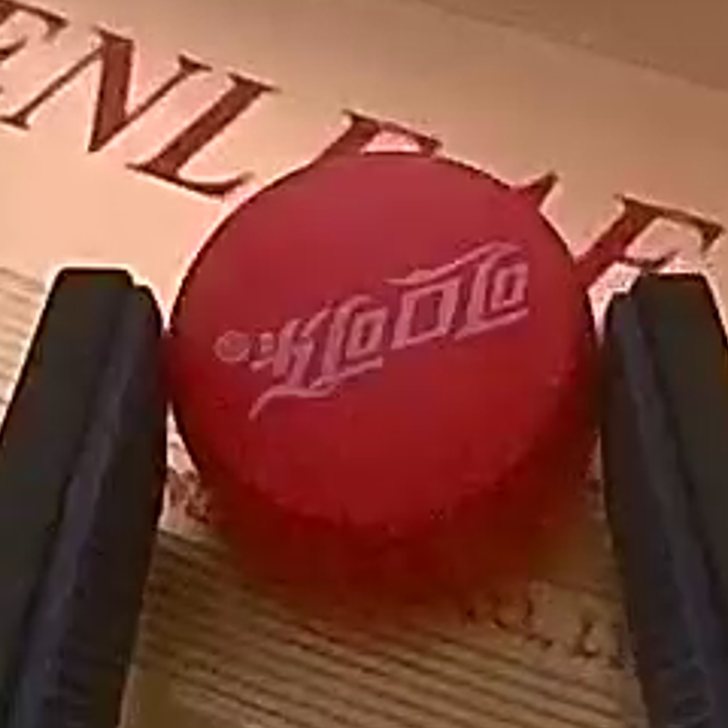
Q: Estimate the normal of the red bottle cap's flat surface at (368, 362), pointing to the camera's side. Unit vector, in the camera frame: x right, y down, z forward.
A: [-0.10, -0.34, -0.94]
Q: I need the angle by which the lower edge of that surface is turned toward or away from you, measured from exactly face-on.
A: 20° toward me
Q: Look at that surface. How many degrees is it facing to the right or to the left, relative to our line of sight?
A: 6° to the left
